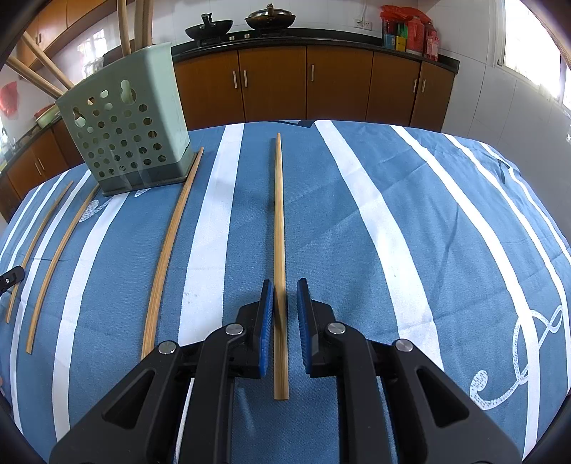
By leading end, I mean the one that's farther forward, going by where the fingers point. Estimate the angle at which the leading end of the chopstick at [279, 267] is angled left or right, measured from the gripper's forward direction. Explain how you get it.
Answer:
Ends: upper [278, 132]; lower [282, 399]
Axis, lower to upper (right, down, forward): (-0.03, -0.77, 0.64)
Fingers: (0.00, -0.26, 0.97)
Result: left by 2°
